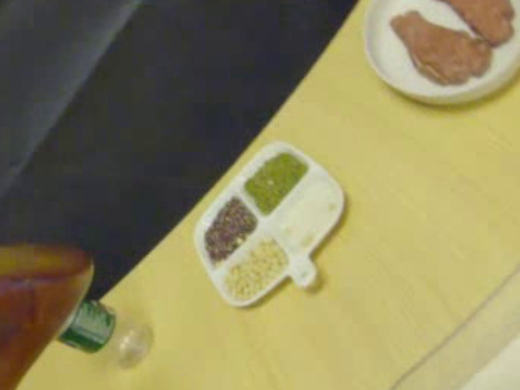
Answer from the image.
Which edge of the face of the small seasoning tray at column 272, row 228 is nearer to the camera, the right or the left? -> the right edge
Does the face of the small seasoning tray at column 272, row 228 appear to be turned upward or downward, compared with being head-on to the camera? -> upward
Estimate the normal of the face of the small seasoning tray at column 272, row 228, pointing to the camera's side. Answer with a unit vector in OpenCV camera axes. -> (-0.58, -0.49, -0.65)
